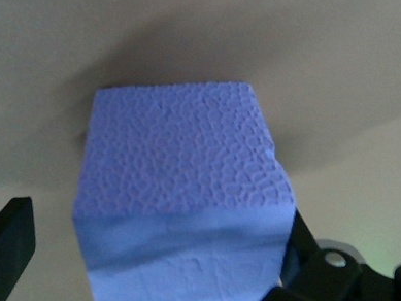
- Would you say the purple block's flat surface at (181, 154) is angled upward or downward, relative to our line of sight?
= up
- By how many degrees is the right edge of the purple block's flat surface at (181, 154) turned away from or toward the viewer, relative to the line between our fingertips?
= 0 degrees
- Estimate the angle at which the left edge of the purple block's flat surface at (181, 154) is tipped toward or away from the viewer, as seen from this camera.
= 0 degrees
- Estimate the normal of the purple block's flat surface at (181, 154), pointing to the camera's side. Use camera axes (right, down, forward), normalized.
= [0.03, -0.69, -0.72]
